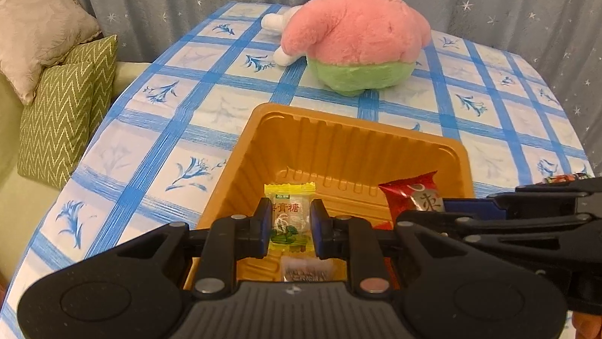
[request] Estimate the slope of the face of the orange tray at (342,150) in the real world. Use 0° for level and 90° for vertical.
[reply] 74 degrees
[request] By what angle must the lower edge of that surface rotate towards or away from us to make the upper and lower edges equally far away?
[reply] turn it 32 degrees towards us
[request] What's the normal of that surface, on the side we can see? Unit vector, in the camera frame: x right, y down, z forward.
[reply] x=-0.20, y=0.58, z=-0.79
